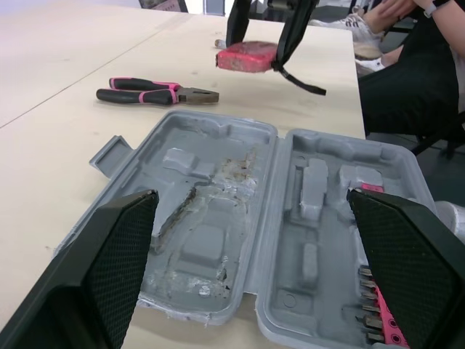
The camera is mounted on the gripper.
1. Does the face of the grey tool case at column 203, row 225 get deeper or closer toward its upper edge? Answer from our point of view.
deeper
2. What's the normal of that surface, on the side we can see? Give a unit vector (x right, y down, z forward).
(0.02, -0.75, -0.66)
